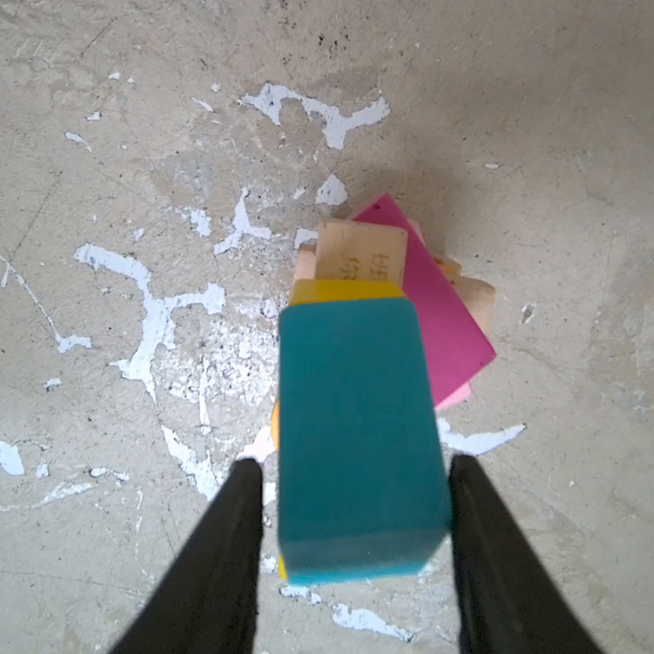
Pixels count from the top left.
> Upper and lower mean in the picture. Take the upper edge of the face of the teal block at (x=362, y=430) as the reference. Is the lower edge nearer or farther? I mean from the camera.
Nearer
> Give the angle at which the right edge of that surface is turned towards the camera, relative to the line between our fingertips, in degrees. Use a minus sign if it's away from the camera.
-1
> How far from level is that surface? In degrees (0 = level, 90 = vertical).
44 degrees
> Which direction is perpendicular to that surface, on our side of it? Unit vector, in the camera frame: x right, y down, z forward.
(-0.02, -0.48, -0.87)
